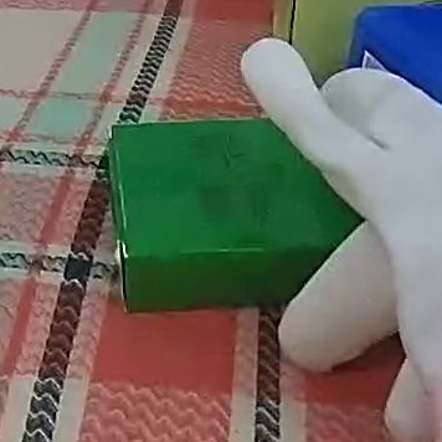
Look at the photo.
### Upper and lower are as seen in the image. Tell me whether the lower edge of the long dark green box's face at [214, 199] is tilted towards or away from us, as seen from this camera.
towards us

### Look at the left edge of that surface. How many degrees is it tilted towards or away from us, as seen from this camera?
5° towards us

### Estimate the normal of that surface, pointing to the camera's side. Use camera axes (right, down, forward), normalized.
[0.06, -0.77, -0.64]

